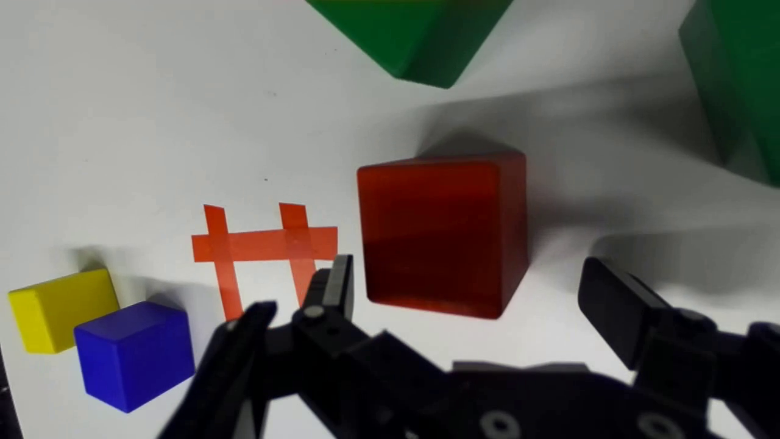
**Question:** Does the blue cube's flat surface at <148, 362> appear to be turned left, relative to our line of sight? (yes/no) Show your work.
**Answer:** Normal (right, down, forward): [0.88, 0.05, -0.47]
Result: no

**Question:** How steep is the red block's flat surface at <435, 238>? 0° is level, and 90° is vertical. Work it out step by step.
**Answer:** Normal (right, down, forward): [-0.47, 0.20, -0.86]
Up: [-0.47, 0.20, -0.86]
Result: 0°

